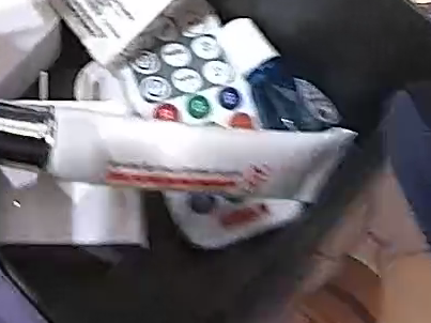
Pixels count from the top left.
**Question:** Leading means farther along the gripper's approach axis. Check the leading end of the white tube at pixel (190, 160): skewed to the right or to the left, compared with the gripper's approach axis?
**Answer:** Right

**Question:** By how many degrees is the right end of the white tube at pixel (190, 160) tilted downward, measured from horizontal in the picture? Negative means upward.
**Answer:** 6

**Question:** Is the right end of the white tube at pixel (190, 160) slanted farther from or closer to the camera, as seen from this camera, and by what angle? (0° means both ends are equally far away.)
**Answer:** Farther by 24 degrees

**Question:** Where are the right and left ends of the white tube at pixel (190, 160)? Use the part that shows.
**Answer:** (353, 172) and (28, 138)

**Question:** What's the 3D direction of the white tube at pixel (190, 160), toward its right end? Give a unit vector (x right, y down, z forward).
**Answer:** x=0.90, y=0.09, z=0.42

